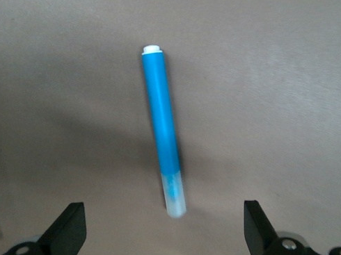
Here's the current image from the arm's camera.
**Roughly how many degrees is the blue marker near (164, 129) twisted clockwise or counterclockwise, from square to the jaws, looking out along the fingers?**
7 degrees counterclockwise

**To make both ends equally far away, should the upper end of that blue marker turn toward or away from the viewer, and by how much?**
Turn it 16 degrees away from the viewer

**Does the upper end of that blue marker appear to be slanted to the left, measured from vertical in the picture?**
Yep

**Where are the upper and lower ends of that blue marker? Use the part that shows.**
(151, 45) and (177, 217)

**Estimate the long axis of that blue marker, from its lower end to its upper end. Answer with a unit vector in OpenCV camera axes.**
x=-0.14, y=-0.96, z=-0.25

